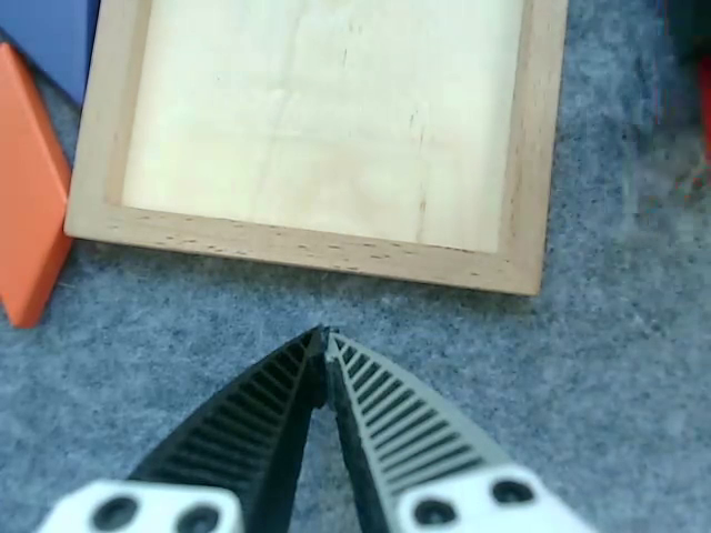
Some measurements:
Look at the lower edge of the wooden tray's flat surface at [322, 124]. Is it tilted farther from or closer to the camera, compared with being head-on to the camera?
closer
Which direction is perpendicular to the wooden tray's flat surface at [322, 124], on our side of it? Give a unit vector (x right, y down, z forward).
x=-0.02, y=-0.11, z=-0.99
